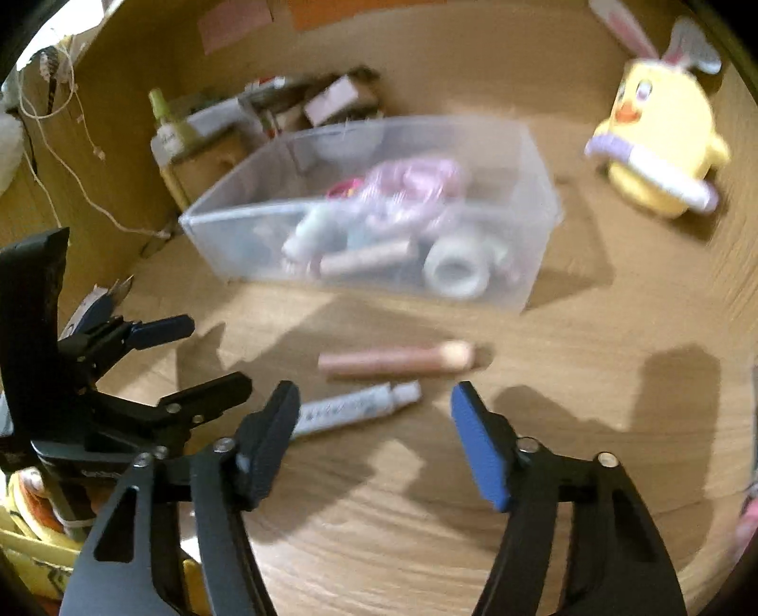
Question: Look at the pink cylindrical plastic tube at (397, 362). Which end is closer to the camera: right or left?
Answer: Right.

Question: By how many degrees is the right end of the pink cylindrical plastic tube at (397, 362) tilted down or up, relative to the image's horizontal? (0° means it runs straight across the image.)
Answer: Up by 3°.

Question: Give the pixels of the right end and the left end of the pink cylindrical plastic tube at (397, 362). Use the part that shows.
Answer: (475, 357) and (318, 365)

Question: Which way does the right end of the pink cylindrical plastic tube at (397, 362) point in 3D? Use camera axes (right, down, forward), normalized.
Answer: [0.98, -0.09, -0.20]

